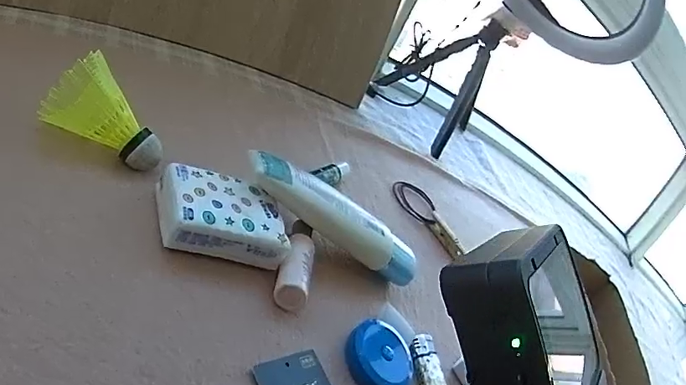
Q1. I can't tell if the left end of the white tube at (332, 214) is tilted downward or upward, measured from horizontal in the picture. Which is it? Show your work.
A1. Ends: left (246, 156); right (413, 277)
Result: Upward

